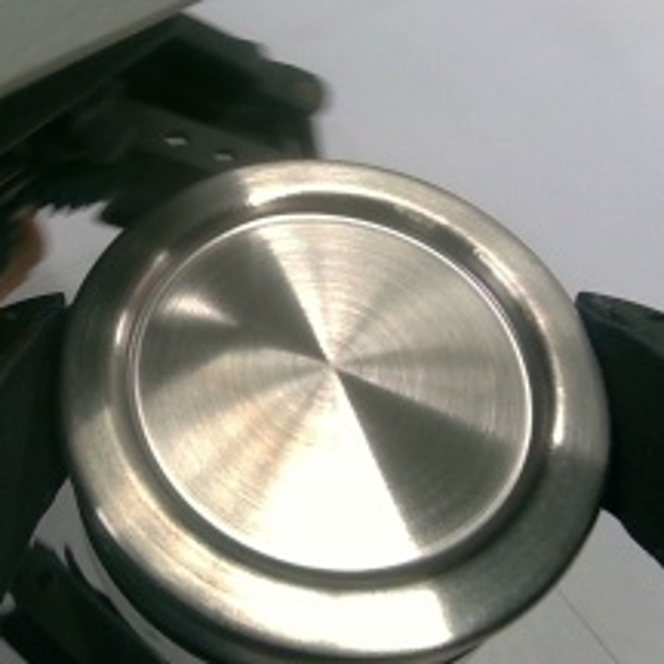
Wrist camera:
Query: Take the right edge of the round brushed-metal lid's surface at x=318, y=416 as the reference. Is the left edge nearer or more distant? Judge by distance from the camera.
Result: nearer
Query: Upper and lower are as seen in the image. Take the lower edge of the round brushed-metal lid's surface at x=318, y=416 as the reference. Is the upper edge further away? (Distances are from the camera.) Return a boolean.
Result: true
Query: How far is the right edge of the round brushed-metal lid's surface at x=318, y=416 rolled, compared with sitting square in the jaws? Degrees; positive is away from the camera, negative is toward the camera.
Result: 4
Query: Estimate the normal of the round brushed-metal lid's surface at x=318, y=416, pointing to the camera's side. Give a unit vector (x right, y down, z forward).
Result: [0.17, -0.43, -0.89]
